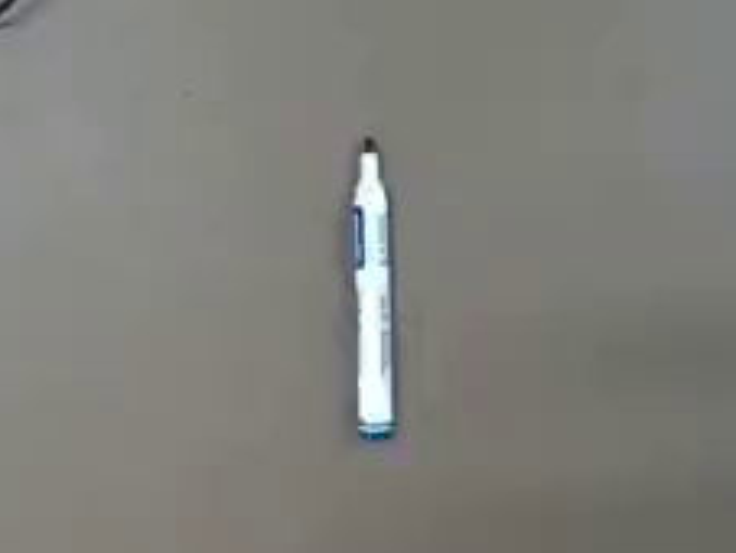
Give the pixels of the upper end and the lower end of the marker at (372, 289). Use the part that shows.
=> (368, 138) and (376, 437)
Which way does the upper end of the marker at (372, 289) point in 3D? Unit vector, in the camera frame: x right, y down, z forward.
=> (-0.03, -1.00, -0.01)
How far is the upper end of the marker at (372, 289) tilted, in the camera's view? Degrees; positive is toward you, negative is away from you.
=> 1
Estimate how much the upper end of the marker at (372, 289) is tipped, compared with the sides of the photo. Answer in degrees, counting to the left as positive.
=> 1
